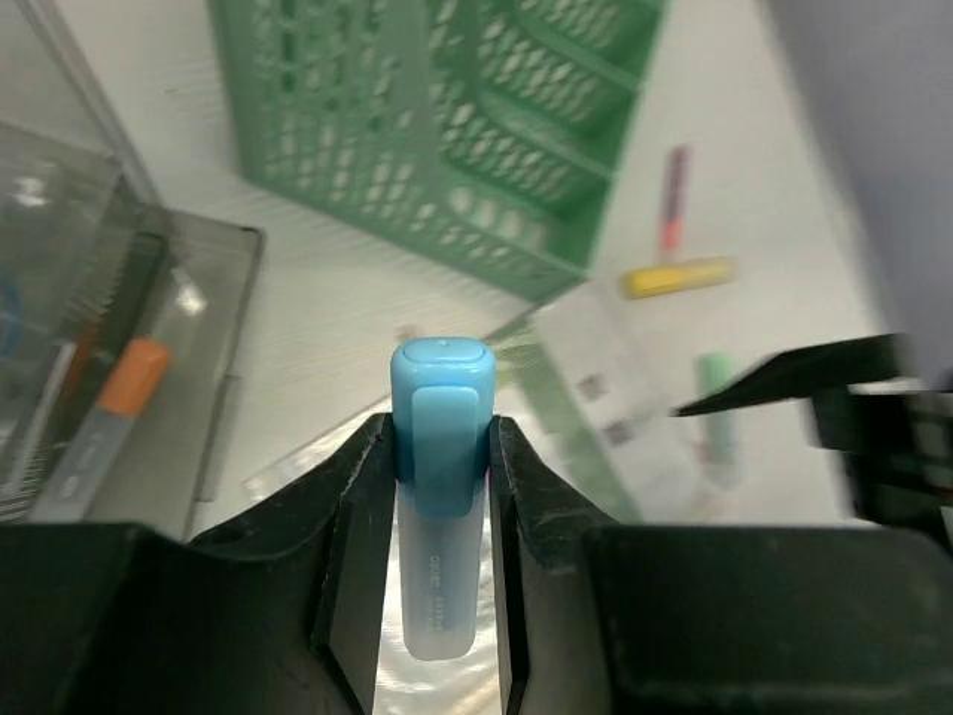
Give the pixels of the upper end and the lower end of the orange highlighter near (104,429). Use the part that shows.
(156,342) and (47,526)
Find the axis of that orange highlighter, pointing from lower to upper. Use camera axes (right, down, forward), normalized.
[0.41, -0.88, 0.23]
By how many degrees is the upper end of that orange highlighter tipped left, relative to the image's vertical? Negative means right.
-31
